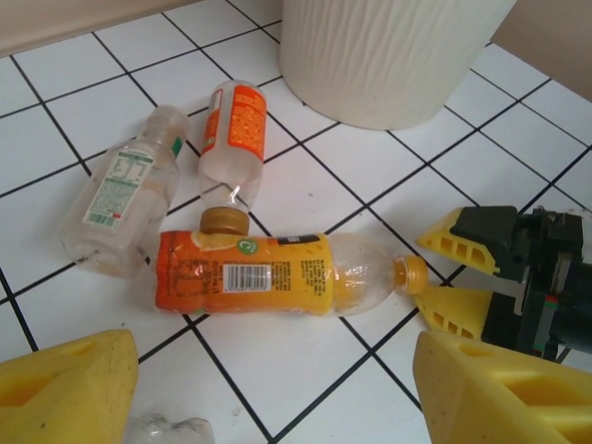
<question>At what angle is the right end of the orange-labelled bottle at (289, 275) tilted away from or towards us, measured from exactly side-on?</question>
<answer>14° away</answer>
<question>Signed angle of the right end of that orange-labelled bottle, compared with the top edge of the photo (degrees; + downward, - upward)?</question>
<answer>0</answer>
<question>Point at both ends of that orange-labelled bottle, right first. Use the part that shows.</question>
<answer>(427, 275) and (156, 274)</answer>
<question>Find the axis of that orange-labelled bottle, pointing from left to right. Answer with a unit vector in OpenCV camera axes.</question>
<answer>x=0.97, y=0.02, z=0.23</answer>
